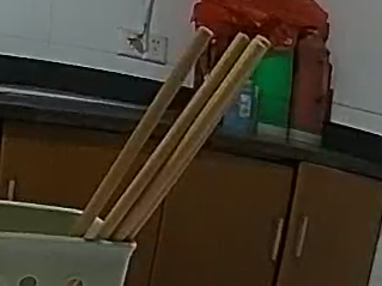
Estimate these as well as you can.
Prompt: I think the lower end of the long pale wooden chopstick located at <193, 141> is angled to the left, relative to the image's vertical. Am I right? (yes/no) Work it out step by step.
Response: Ends: lower <120, 244>; upper <262, 37>
Result: Yes.

